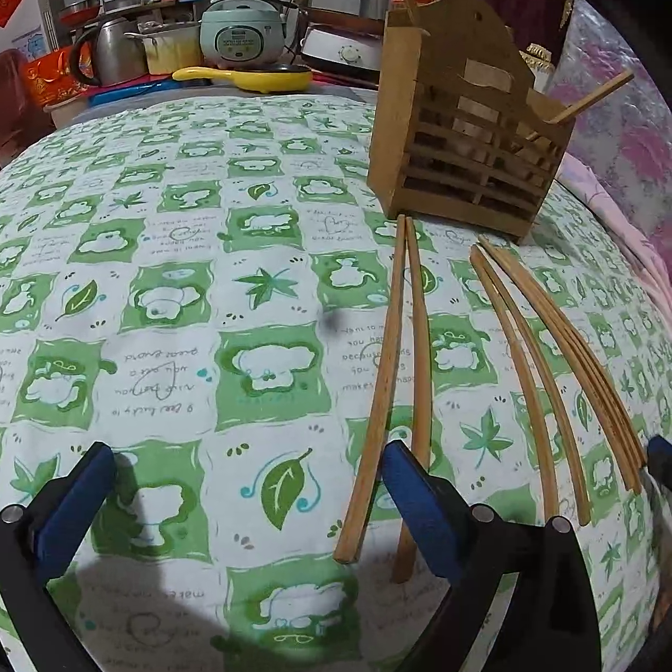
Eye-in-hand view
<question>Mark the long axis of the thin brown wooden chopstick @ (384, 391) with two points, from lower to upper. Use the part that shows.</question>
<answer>(341, 563) and (399, 215)</answer>
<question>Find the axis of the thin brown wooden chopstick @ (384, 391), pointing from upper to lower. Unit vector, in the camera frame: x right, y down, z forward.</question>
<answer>x=-0.20, y=0.75, z=-0.62</answer>
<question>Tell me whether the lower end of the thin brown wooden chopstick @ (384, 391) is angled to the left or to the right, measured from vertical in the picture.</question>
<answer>To the left.</answer>
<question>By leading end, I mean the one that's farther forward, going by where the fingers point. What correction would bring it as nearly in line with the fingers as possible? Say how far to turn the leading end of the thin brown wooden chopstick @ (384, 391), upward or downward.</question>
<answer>Turn it 42° downward.</answer>
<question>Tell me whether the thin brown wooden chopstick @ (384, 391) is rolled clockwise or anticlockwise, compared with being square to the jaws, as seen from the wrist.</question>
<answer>Clockwise.</answer>
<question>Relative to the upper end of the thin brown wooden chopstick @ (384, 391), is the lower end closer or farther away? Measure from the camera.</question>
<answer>Closer.</answer>
